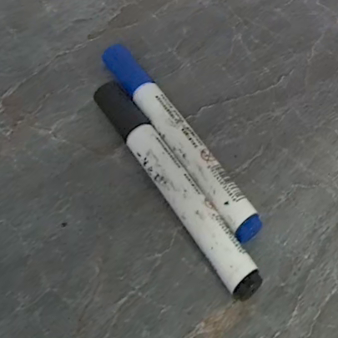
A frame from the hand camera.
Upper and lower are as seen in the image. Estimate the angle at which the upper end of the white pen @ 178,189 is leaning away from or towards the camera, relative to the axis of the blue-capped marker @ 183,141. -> 1° towards
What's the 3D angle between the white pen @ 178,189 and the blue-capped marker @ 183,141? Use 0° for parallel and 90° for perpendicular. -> 1°
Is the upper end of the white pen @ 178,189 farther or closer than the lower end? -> farther
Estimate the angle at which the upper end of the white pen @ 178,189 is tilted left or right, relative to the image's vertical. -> 36° left
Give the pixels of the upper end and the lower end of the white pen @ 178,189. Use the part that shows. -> 103,85 and 254,293
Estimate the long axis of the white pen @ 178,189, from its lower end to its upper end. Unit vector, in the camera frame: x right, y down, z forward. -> x=-0.54, y=-0.71, z=0.45
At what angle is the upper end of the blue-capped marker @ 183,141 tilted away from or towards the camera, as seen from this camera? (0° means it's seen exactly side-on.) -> 30° away
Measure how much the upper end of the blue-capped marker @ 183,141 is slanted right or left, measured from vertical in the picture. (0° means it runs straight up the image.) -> 38° left
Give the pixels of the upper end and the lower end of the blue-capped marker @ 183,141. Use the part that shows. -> 109,46 and 255,235
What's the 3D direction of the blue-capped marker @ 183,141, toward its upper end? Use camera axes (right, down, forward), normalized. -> x=-0.54, y=-0.70, z=0.46
